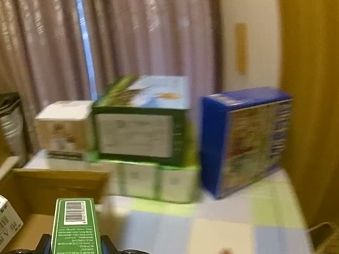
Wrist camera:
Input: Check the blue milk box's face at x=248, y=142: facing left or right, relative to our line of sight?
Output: right
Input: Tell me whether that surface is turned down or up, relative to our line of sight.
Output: down
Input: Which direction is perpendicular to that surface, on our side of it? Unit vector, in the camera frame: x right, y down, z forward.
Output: x=0.55, y=0.33, z=-0.77
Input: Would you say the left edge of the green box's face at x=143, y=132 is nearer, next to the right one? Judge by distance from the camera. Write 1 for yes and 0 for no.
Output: 0
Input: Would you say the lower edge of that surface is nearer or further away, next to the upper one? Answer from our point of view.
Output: further away
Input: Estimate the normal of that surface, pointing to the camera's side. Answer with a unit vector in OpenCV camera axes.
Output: x=-0.07, y=0.40, z=-0.92
